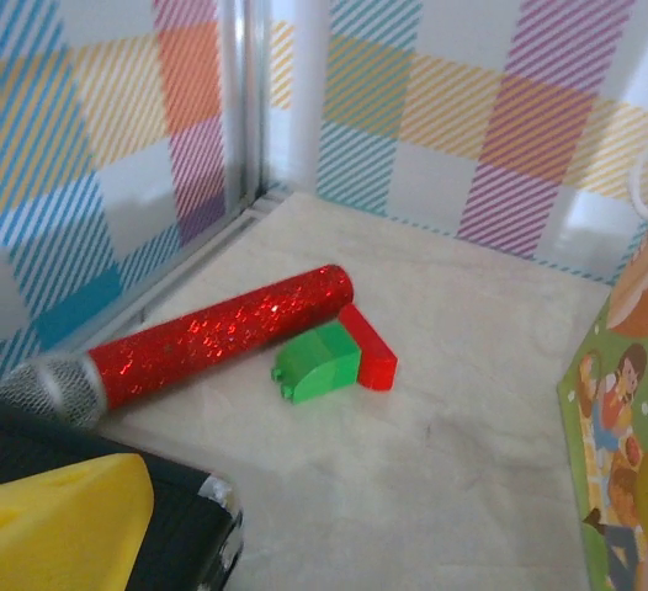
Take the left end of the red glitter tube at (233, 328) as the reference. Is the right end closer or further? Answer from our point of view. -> further
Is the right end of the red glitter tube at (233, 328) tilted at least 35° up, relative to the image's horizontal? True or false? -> false
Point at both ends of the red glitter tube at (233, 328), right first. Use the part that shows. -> (351, 283) and (97, 380)
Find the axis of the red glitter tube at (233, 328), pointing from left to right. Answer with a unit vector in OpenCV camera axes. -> (0.79, -0.31, 0.53)
